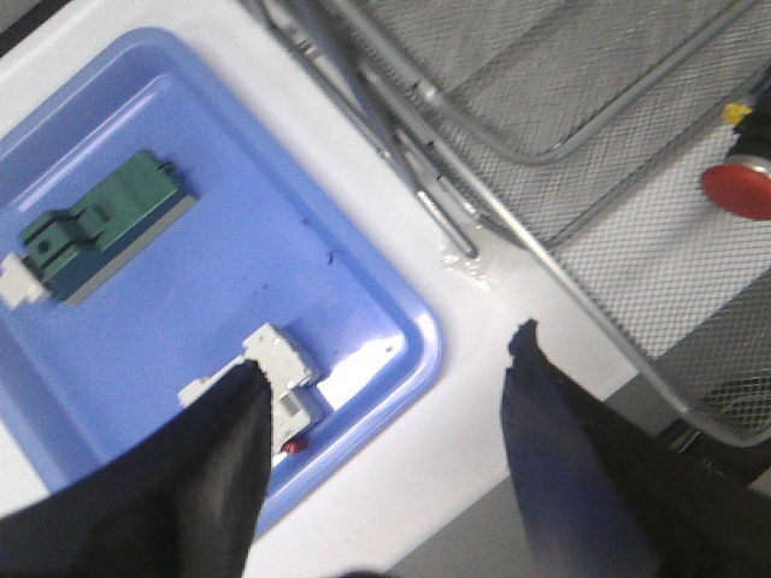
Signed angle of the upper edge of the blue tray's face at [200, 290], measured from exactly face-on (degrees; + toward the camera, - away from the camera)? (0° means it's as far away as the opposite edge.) -8
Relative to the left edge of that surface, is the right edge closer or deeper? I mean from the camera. closer
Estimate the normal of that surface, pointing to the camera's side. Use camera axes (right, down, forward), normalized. x=-0.15, y=-0.12, z=-0.98
